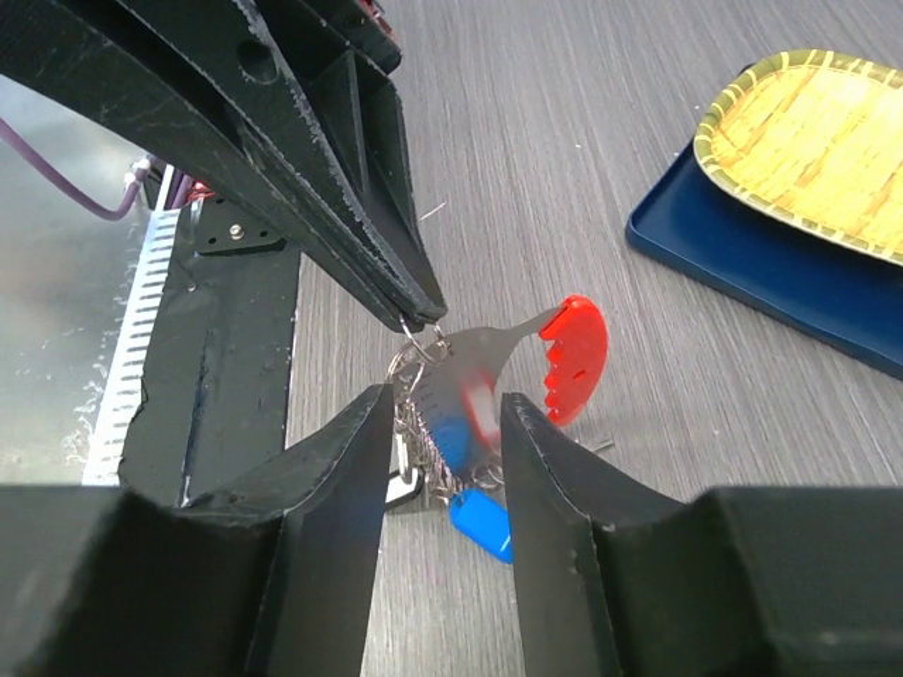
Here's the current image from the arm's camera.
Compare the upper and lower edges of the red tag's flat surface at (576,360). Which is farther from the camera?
lower
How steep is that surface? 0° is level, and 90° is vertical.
82 degrees
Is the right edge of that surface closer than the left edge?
no
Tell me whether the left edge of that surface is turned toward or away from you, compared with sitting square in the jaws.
toward
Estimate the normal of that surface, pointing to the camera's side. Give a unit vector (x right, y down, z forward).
x=0.37, y=0.71, z=-0.60
